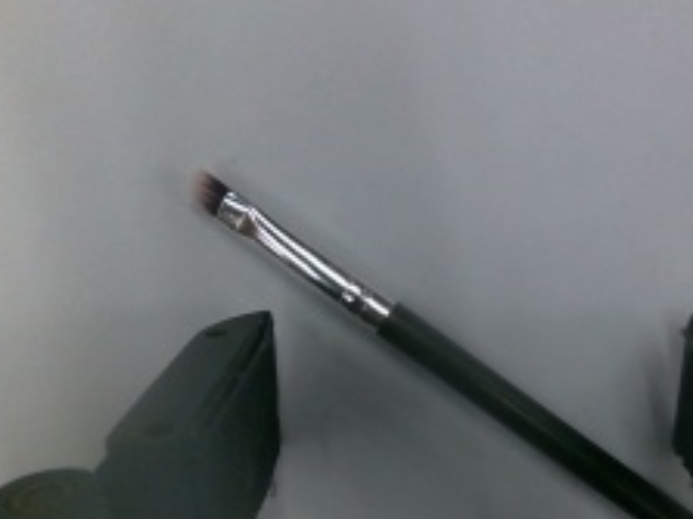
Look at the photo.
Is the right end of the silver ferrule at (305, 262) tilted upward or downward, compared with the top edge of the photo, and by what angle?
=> Down by 36 deg
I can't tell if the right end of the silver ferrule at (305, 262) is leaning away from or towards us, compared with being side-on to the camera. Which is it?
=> Towards
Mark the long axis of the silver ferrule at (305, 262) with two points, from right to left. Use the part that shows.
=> (385, 320) and (221, 201)
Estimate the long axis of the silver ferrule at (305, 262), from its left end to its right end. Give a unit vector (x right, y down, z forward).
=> [0.79, 0.57, -0.20]
